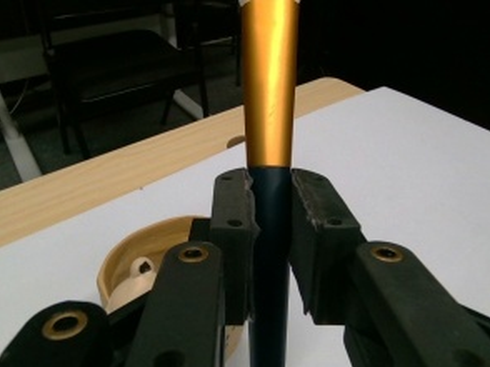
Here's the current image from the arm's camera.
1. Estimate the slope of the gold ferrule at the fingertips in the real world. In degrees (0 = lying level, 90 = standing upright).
52°
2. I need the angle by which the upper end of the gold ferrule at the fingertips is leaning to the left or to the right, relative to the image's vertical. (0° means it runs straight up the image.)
right by 2°
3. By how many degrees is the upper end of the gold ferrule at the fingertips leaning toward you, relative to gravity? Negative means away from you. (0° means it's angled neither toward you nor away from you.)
-37
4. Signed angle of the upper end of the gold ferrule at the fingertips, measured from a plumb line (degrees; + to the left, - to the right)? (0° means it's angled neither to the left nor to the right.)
4
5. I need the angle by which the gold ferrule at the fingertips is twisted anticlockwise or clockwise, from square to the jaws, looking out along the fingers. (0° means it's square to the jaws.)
clockwise by 2°
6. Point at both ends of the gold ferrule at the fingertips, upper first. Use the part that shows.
x=273, y=0 and x=266, y=166
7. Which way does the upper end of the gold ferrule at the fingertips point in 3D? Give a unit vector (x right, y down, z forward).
x=0.04, y=-1.00, z=-0.05
